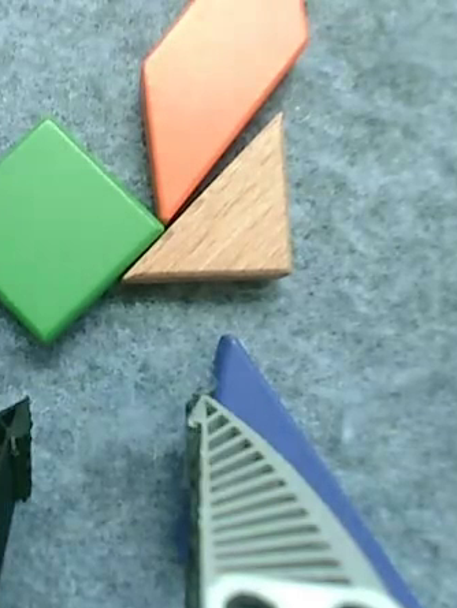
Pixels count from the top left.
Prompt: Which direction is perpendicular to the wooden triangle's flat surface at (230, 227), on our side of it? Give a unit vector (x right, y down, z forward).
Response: [0.24, -0.14, -0.96]

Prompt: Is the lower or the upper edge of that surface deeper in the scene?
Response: Upper

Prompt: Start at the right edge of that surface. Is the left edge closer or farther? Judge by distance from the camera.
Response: Closer

